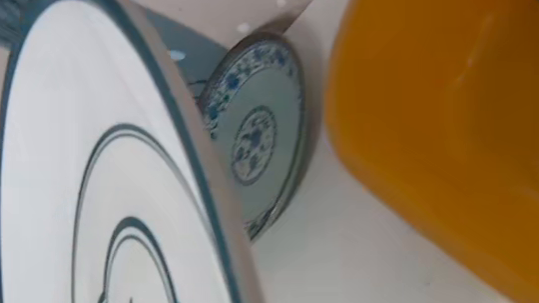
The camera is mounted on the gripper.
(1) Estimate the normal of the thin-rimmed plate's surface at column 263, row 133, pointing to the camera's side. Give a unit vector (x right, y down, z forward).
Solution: x=-0.82, y=-0.24, z=-0.53
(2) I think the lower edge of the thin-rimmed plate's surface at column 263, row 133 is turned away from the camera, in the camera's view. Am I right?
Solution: No
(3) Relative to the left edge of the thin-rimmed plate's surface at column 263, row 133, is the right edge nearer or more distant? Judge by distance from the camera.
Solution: Nearer
